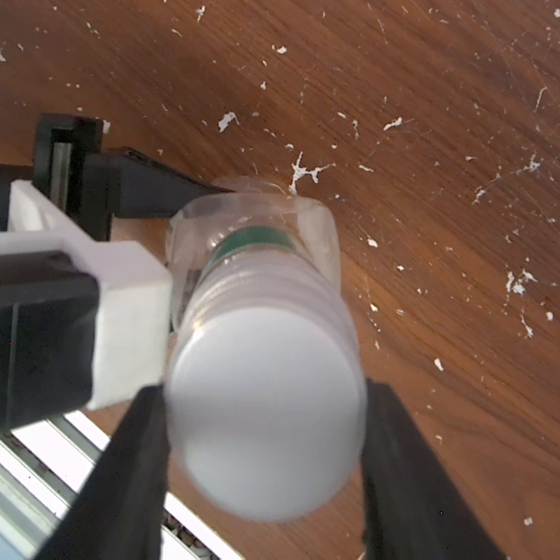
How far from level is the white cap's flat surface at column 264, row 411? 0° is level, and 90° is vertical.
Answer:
7 deg.
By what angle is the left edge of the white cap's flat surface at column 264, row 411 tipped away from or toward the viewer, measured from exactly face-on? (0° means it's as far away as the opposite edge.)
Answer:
0 deg.
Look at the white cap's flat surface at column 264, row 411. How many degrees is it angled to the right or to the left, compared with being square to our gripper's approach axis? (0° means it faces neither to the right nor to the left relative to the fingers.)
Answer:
Left by 2 deg.
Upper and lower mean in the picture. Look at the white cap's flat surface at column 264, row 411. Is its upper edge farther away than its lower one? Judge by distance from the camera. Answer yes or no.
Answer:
No.
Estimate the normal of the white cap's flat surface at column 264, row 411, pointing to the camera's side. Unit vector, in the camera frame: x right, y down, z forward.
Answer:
x=0.03, y=0.34, z=-0.94
